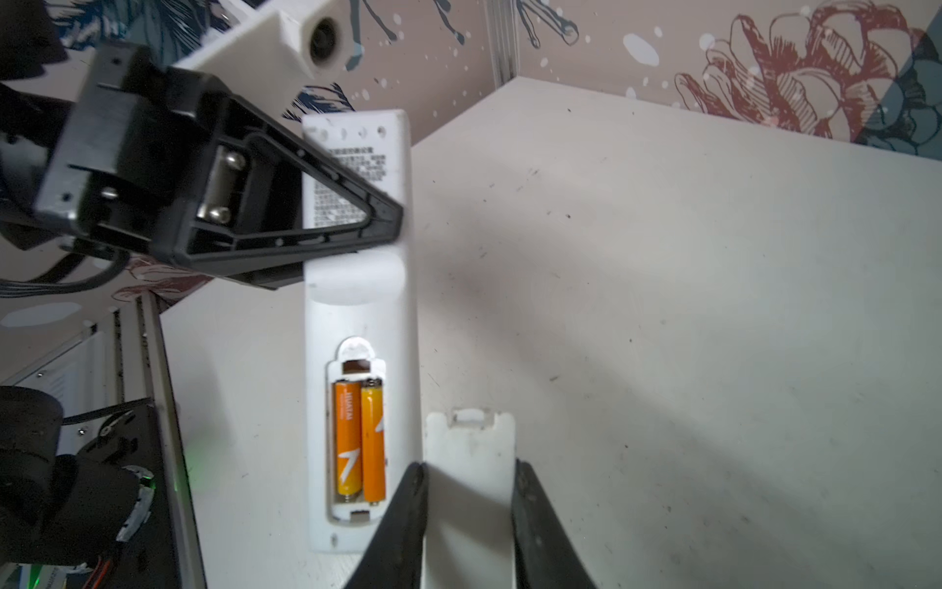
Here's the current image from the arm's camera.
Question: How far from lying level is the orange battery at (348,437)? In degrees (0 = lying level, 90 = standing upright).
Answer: 34°.

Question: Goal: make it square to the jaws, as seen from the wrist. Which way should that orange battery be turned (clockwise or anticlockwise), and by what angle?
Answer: Turn it 5° clockwise.

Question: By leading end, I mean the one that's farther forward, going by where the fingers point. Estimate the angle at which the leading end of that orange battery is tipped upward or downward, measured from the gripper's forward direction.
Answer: 58° upward.

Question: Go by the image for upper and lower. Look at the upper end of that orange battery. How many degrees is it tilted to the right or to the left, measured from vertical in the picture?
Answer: 2° to the left.

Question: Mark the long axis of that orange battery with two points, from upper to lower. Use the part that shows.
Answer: (346,380) and (351,500)

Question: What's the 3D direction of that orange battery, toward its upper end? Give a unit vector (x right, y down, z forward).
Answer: (-0.08, -0.99, 0.08)

